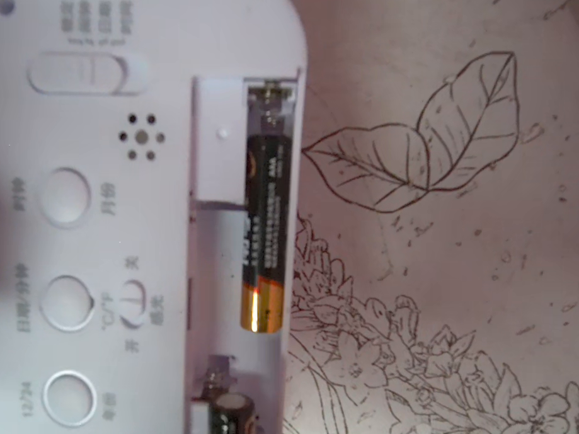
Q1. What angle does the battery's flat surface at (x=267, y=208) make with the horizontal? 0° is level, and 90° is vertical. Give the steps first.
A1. Normal (right, down, forward): x=0.04, y=0.06, z=-1.00
Up: x=0.06, y=0.05, z=-1.00
Result: 1°.

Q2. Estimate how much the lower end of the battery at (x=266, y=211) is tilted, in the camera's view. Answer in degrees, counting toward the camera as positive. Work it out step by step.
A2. Ends: lower (x=263, y=333); upper (x=269, y=82)
Axis, upper to lower (right, down, forward): x=-0.03, y=1.00, z=0.06
Result: -3

